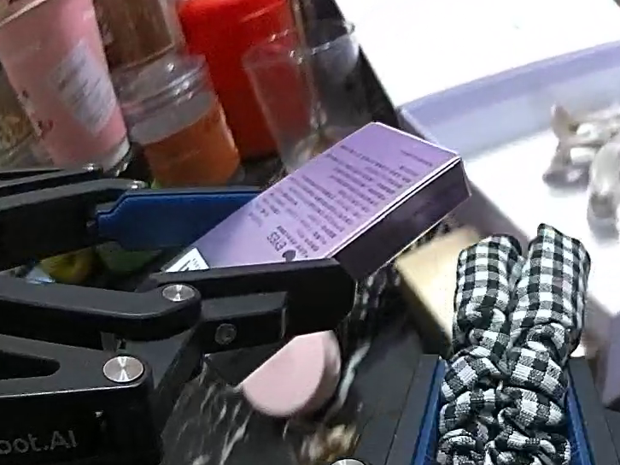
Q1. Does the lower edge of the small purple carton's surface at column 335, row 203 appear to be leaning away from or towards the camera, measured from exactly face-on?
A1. towards the camera

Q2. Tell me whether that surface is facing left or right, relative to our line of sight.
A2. left

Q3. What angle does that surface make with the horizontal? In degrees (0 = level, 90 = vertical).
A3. 7 degrees

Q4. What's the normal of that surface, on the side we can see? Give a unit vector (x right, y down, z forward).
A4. [-0.42, -0.71, -0.57]

